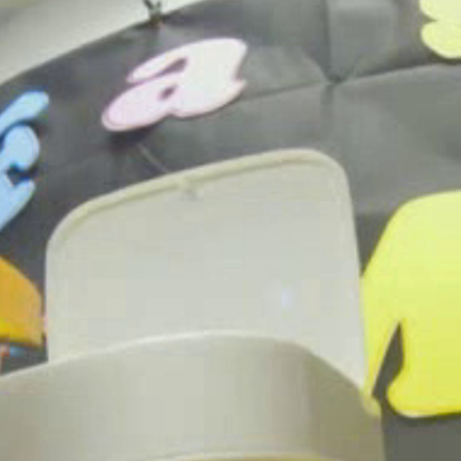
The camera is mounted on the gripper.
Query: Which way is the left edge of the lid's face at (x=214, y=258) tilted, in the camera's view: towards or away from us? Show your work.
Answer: Normal (right, down, forward): (-0.37, -0.35, -0.86)
Result: Away
